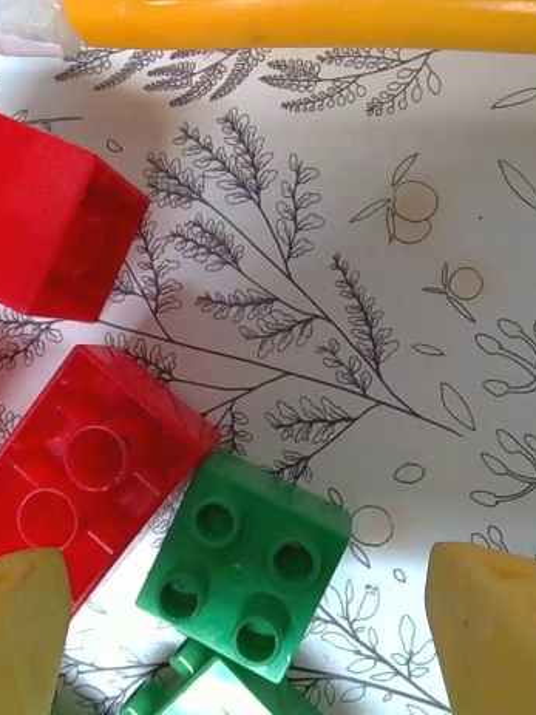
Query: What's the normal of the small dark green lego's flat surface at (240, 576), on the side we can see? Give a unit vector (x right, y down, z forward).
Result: (-0.07, -0.03, -1.00)
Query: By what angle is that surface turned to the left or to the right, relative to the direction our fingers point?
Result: 8° to the left.
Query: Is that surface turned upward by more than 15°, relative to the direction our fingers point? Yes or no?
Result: Yes.
